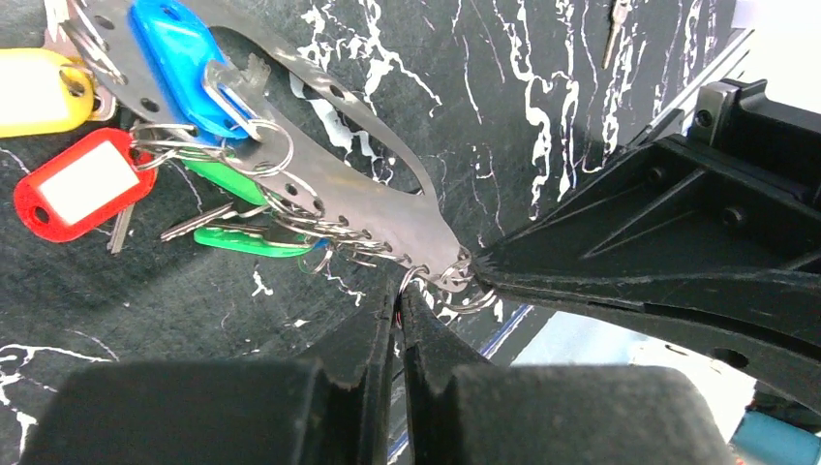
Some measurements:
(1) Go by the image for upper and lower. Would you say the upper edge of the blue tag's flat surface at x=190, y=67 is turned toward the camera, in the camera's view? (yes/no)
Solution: No
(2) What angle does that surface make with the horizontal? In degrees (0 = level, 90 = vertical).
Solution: 36 degrees
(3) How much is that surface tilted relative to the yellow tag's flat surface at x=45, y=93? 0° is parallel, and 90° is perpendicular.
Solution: 37 degrees
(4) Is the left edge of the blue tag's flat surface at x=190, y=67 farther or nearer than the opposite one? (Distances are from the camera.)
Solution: Nearer
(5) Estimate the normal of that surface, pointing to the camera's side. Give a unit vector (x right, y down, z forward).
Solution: x=0.62, y=-0.27, z=-0.73
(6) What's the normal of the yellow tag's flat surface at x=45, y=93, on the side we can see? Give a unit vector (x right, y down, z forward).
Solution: x=0.54, y=0.36, z=-0.77
